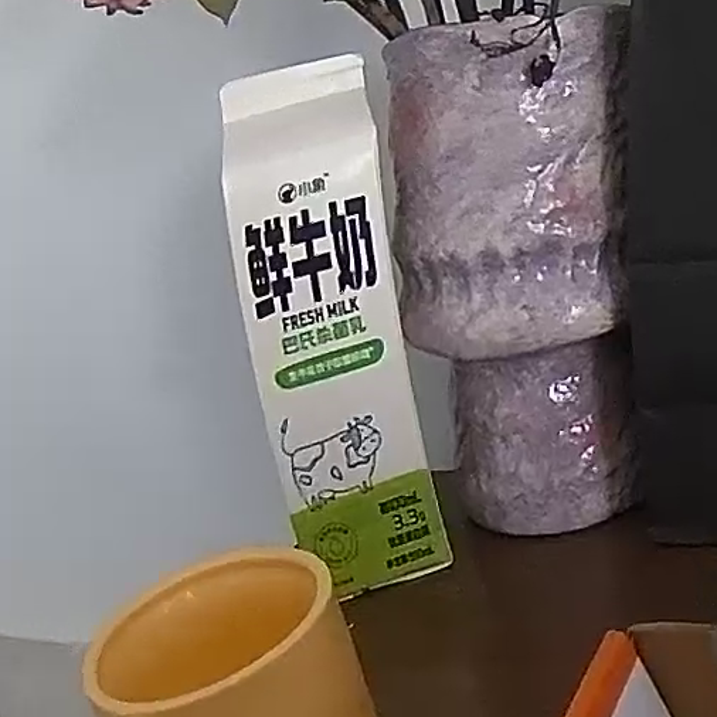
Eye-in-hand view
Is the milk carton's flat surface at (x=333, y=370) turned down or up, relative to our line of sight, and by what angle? 11 deg down.
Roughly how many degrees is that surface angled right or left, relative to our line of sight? 4 deg right.
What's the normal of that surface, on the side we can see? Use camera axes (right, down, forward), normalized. (0.09, 0.19, -0.98)
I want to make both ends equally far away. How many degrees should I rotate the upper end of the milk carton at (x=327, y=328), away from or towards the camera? Turn it 9 deg away from the camera.
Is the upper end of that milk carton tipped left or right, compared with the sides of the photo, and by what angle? 9 deg left.
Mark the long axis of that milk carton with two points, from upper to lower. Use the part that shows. (x=300, y=65) and (x=386, y=587)
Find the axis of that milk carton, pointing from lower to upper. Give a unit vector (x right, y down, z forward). (-0.21, -0.96, -0.18)
